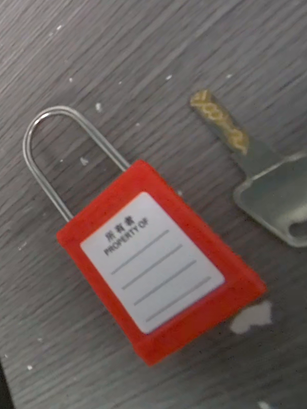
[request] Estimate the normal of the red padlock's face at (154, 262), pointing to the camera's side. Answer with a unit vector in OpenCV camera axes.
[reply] (-0.17, -0.05, -0.98)
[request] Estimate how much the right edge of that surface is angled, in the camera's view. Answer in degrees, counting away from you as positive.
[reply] -10
